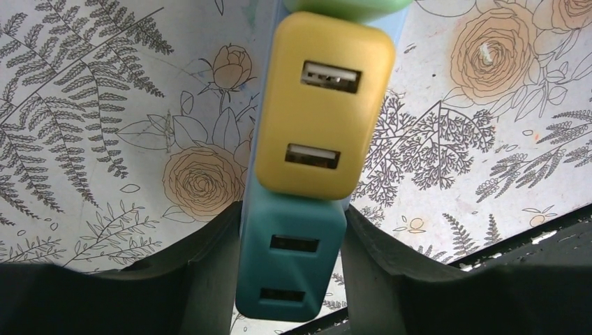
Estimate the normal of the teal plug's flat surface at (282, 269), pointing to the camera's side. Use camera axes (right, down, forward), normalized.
[0.04, 0.41, -0.91]

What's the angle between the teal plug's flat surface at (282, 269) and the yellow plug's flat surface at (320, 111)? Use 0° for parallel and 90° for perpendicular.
2°.

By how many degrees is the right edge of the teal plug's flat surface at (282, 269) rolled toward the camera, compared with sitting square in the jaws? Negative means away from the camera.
-3

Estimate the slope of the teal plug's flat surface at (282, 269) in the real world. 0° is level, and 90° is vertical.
2°.

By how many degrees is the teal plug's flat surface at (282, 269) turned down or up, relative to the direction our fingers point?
Up by 25°.

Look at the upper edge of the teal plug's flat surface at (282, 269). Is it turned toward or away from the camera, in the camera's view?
Toward the camera.

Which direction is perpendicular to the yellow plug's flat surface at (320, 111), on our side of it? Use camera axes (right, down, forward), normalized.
[0.02, 0.42, -0.91]

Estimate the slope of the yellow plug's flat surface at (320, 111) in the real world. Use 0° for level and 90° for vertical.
4°.

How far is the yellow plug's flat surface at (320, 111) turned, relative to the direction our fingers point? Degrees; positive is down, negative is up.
-25

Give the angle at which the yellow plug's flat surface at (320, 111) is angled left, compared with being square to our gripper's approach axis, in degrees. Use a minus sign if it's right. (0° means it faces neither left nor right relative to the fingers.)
-2

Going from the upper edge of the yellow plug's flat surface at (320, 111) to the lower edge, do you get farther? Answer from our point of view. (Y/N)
Y

